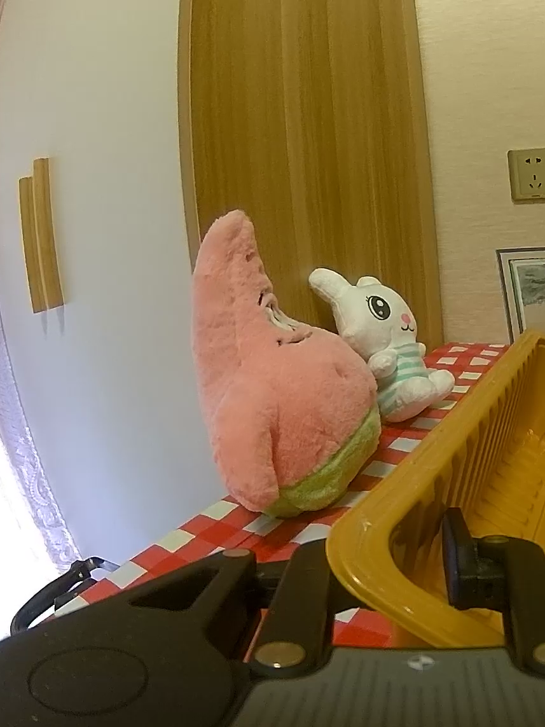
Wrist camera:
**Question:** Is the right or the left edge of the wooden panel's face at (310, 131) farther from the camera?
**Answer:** the right edge

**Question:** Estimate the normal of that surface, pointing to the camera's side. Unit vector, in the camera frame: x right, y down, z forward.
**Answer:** (0.72, 0.04, -0.69)

